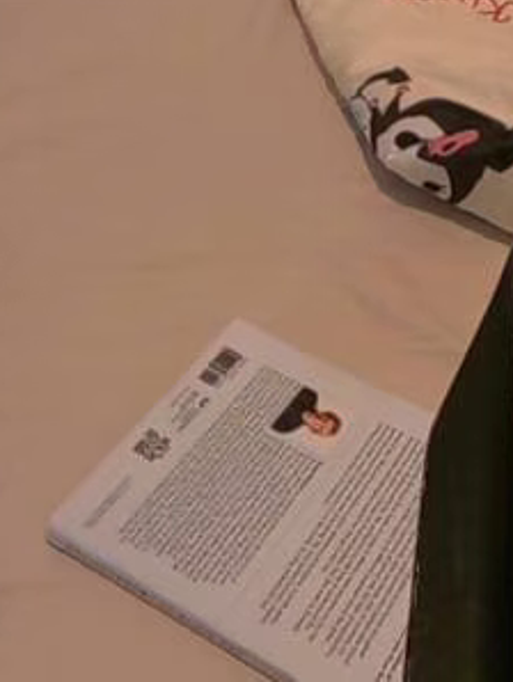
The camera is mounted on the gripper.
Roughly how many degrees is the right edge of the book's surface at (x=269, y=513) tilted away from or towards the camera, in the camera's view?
Towards the camera by 7°.
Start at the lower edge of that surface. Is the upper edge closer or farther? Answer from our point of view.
Farther.
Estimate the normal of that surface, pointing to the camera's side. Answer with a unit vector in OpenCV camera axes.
(-0.11, -0.63, -0.77)
